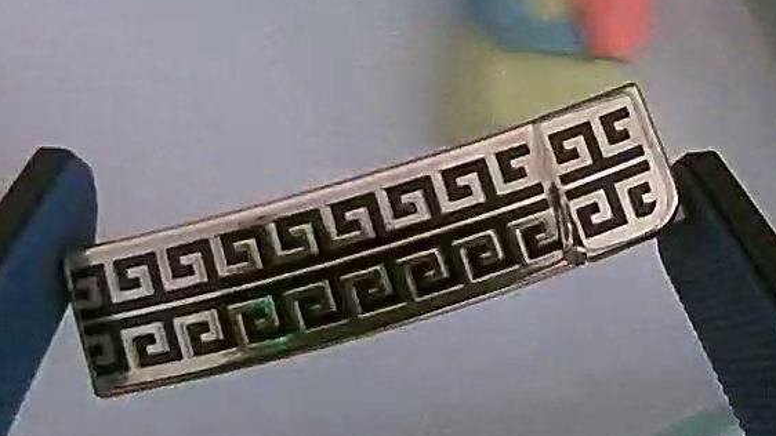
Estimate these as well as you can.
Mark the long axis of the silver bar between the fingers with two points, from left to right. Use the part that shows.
(78, 335) and (663, 147)
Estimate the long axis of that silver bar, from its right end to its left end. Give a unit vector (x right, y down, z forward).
x=-0.95, y=0.32, z=-0.04
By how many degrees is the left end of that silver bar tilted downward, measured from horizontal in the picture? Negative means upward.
18
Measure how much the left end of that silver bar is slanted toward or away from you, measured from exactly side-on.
1° toward
